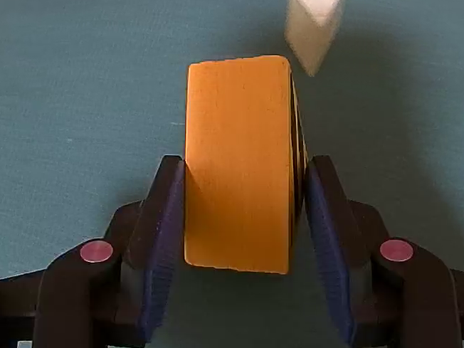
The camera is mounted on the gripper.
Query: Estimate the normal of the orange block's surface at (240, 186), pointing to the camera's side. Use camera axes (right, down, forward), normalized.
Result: x=-0.36, y=0.01, z=-0.93
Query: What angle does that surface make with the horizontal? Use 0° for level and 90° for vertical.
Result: 36 degrees
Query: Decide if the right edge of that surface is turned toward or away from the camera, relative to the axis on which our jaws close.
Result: toward
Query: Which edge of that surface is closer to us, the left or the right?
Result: right
